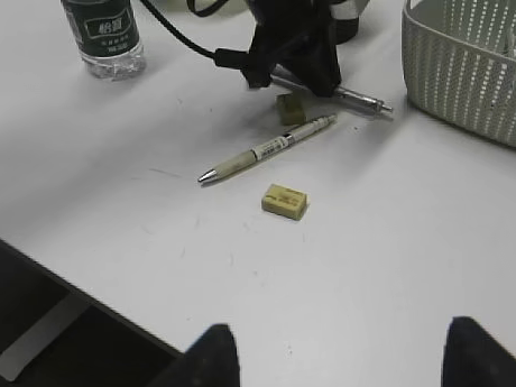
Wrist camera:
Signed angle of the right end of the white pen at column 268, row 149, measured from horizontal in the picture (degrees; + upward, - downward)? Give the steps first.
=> Ends: right column 336, row 115; left column 198, row 182
Result: 26
